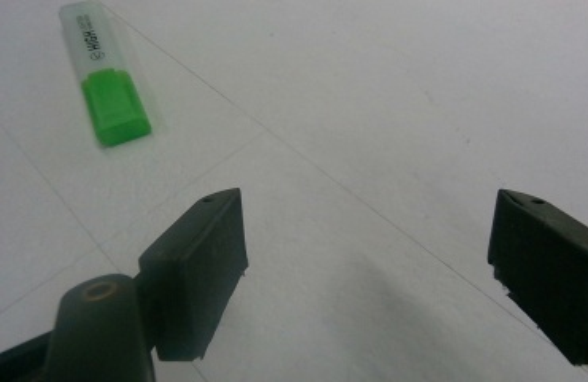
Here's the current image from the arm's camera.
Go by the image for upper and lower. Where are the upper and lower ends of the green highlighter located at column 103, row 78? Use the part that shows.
column 76, row 2 and column 125, row 142
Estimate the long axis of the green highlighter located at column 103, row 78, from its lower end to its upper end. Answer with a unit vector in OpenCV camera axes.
(-0.46, -0.71, 0.53)
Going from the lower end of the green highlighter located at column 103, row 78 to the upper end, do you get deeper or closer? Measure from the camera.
Deeper.
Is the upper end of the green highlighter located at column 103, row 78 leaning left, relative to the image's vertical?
Yes.
